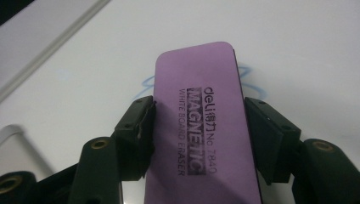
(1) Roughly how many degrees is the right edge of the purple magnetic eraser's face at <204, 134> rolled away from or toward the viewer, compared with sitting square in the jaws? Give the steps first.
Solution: Normal (right, down, forward): [-0.24, -0.42, -0.87]
Line between the fingertips: [1.00, 0.01, 0.01]
Result: Toward by 14°
